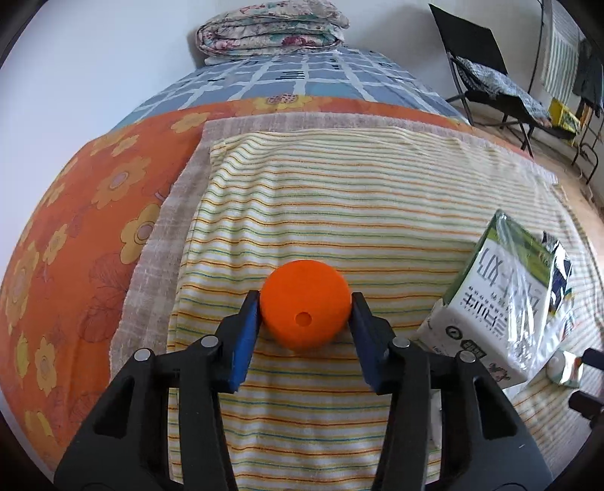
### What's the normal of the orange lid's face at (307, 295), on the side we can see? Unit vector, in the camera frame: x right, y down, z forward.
[0.00, -0.48, -0.88]

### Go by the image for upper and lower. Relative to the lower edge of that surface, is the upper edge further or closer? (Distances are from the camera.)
further

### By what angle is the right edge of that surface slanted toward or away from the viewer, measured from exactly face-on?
2 degrees away from the viewer

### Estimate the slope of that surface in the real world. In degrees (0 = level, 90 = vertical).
5 degrees

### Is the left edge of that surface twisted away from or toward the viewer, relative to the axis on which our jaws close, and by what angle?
0 degrees

